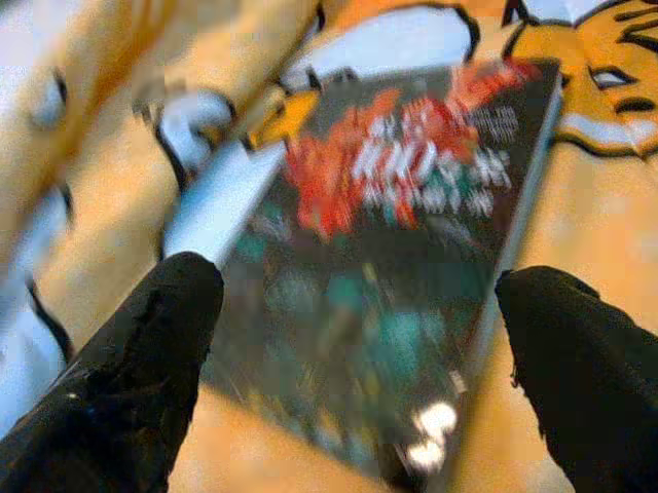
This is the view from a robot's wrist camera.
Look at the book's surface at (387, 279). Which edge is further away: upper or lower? the upper edge
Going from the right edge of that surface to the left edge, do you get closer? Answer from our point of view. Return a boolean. false
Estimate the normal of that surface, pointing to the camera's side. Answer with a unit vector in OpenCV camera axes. x=-0.45, y=-0.53, z=-0.72
